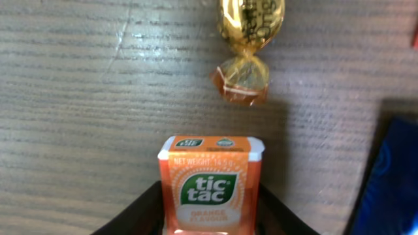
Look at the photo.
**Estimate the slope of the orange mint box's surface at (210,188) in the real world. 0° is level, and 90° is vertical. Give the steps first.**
Normal (right, down, forward): x=-0.01, y=0.27, z=-0.96
Up: x=-0.05, y=0.30, z=-0.95
Result: 3°.

